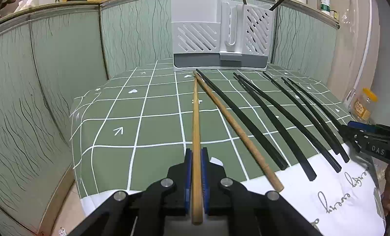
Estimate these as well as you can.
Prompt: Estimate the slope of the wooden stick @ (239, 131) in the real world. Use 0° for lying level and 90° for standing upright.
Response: 2 degrees.

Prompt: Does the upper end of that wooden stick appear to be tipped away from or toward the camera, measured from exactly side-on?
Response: Away.

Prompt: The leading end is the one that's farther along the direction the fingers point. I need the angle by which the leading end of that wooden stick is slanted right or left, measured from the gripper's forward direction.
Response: 18 degrees left.

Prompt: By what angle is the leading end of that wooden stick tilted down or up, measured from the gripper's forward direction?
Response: 23 degrees up.

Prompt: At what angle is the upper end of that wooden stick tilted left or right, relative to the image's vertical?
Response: 36 degrees left.

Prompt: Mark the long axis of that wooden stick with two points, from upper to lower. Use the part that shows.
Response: (193, 72) and (280, 191)

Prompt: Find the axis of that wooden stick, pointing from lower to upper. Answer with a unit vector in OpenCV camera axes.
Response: [-0.29, -0.59, 0.75]

